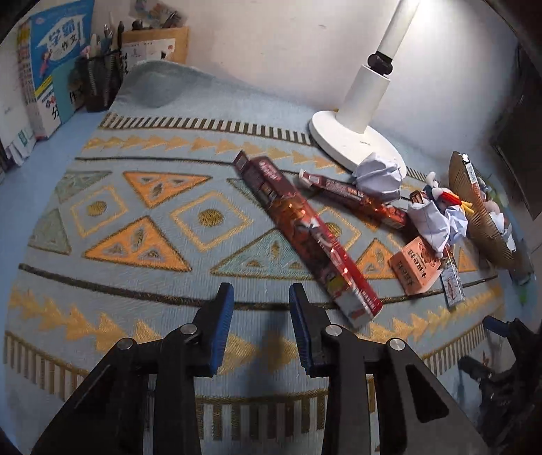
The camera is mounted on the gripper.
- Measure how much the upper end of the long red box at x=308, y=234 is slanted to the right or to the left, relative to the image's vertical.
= 37° to the left
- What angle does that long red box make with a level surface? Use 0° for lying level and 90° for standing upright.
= 0°
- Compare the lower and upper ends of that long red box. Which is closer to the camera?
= The lower end
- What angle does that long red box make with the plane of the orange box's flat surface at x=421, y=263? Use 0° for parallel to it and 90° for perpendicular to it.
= 1°
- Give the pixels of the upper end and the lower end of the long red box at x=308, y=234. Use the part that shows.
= x=241, y=151 and x=370, y=320
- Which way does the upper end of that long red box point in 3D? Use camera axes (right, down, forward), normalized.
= (-0.54, -0.76, 0.37)
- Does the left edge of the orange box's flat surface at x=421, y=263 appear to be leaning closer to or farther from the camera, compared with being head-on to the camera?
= Closer to the camera
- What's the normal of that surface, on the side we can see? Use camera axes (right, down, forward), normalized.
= (0.24, -0.54, -0.80)
